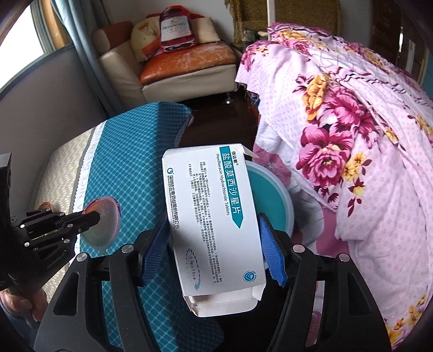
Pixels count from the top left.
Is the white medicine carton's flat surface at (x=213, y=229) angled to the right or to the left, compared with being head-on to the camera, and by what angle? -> 0°
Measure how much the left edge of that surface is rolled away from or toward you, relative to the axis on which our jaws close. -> 0°
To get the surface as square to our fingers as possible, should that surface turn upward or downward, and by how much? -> turn it downward by 31°
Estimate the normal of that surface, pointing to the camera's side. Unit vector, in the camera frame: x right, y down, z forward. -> x=0.01, y=-0.27, z=-0.96
